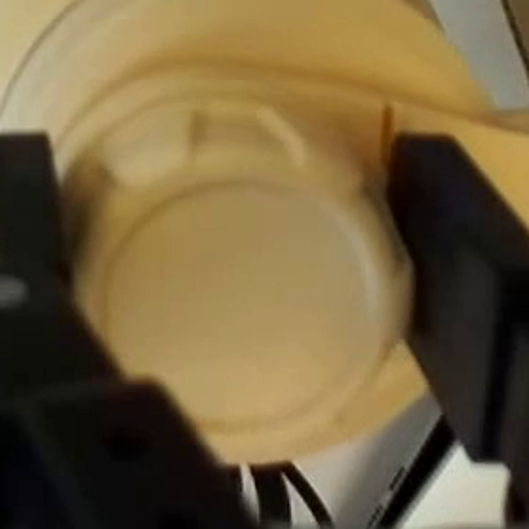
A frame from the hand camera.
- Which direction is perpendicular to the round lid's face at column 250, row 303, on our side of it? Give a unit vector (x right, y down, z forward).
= (0.14, 0.34, -0.93)
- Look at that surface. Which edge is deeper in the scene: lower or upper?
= the lower edge
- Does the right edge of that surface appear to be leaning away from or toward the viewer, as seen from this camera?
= away from the viewer
